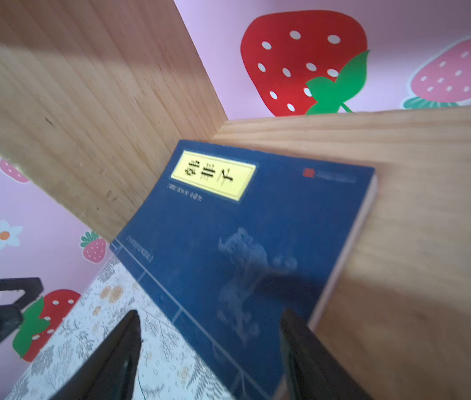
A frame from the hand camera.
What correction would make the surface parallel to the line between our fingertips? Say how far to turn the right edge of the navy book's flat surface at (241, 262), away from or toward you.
Turn it 30 deg away from me.
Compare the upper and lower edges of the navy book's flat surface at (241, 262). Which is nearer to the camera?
Lower.
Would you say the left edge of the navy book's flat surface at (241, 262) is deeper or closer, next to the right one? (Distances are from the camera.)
Deeper.
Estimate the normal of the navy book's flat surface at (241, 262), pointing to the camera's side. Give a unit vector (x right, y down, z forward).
[-0.42, -0.58, -0.70]
